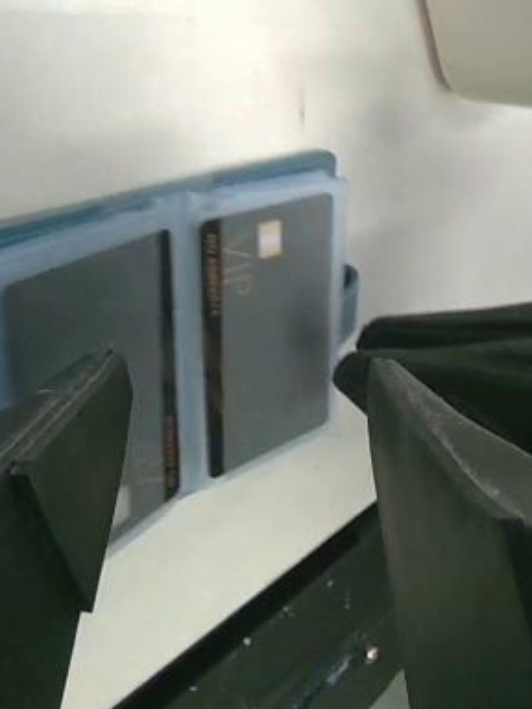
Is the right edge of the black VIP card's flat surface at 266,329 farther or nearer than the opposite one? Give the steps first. Normal (right, down, forward): (0.72, 0.33, -0.62)
Result: Farther.
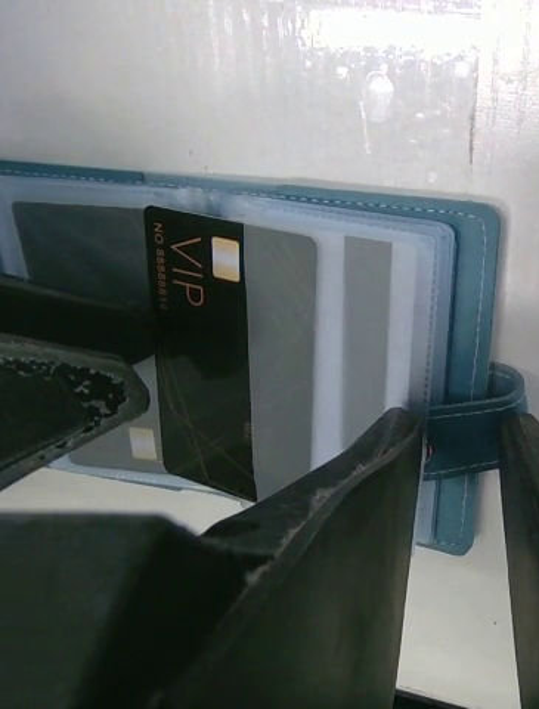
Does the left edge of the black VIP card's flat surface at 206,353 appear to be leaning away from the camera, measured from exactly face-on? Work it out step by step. Normal (right, down, forward): (-0.52, 0.34, -0.78)
Result: Yes.
